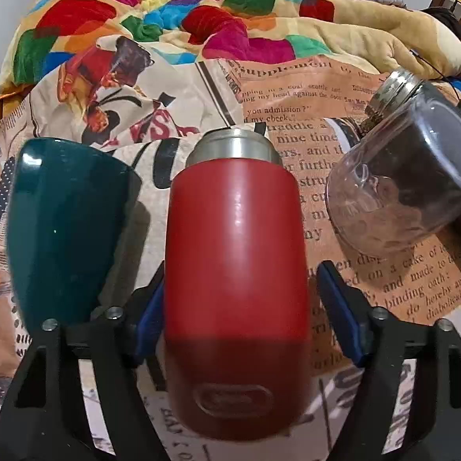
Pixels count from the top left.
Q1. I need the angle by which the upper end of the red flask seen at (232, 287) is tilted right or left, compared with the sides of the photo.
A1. left by 2°

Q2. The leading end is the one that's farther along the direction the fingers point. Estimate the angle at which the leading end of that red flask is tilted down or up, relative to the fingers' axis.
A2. up by 56°

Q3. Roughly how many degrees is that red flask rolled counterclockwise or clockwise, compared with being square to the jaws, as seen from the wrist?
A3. counterclockwise by 3°

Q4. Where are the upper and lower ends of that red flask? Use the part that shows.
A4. (230, 129) and (240, 440)

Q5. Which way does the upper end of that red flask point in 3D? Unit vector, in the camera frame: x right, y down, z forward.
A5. [-0.02, -0.98, 0.21]

